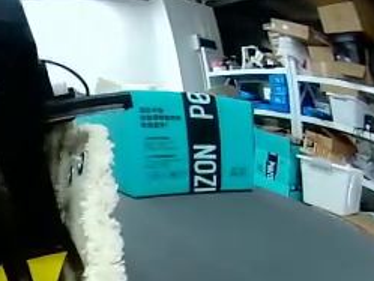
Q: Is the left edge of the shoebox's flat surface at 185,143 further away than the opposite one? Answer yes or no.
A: No
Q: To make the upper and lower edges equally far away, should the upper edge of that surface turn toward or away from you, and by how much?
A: Turn it away from me by 5 deg
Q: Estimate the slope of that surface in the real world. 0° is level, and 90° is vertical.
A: 89 deg
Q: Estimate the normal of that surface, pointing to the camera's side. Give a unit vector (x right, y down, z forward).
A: (0.56, 0.06, -0.83)
